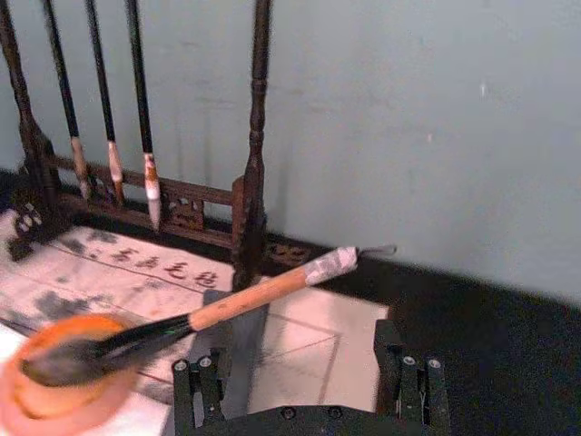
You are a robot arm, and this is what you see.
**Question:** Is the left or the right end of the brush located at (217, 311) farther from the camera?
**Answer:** The left end.

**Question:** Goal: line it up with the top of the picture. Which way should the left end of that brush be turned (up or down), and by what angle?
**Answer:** Turn it up by 22°.

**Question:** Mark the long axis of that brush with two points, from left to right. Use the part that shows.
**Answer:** (25, 388) and (367, 251)

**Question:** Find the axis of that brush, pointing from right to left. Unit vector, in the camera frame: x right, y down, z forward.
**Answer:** (-0.91, 0.39, 0.12)

